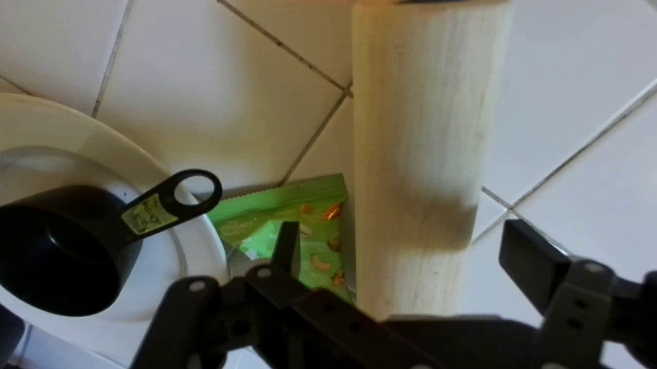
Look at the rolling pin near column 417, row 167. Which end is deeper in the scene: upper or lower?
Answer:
Lower.
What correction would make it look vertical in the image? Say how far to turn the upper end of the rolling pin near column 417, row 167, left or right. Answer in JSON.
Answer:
{"turn": "left", "degrees": 6}
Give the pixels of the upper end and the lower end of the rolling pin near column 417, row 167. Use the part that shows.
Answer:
column 435, row 0 and column 401, row 323
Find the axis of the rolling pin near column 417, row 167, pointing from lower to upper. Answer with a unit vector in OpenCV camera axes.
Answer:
[-0.01, -0.89, -0.46]
